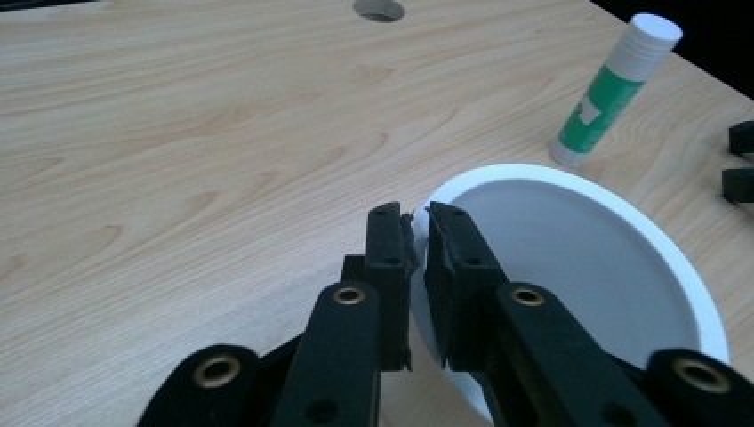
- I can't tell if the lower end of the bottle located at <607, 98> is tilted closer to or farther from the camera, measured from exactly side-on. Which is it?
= Farther
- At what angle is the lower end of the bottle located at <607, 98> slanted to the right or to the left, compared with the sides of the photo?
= 36 degrees left
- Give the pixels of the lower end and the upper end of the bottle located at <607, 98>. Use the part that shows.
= <559, 163> and <665, 19>
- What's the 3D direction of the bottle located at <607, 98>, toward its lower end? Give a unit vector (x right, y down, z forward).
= [-0.13, 0.58, 0.80]
